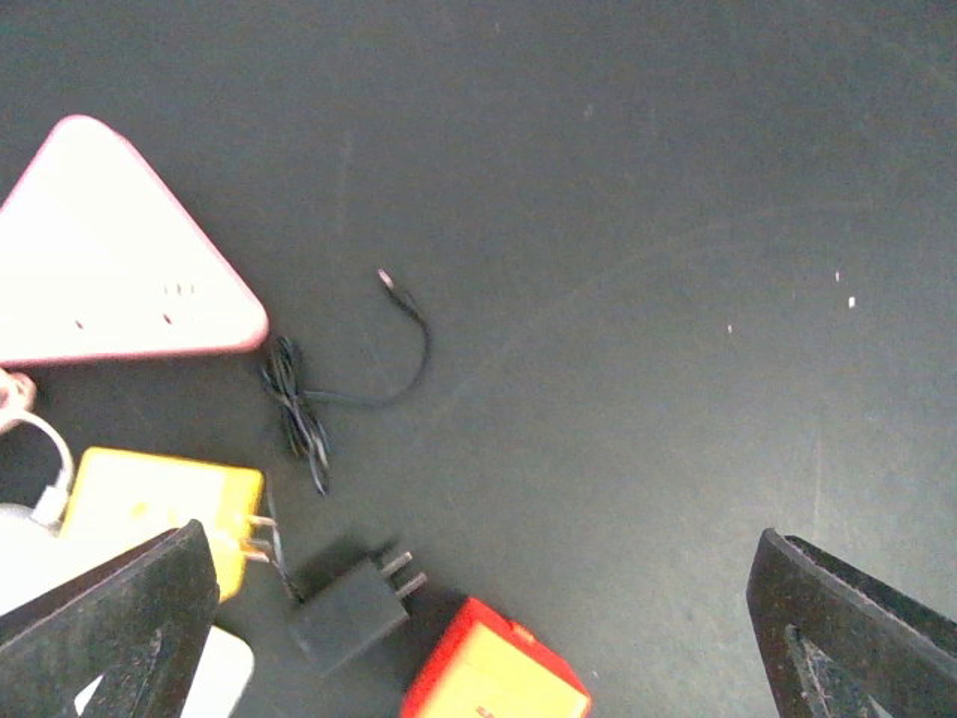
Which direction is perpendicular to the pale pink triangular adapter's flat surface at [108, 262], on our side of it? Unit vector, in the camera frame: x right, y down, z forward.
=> [0.09, -0.03, -1.00]
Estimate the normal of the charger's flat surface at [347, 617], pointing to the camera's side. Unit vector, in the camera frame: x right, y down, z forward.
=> [0.08, -0.22, -0.97]
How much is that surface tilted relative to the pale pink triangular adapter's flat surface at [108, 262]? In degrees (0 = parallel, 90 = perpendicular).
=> 11°.
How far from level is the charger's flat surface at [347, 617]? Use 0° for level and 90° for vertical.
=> 1°.
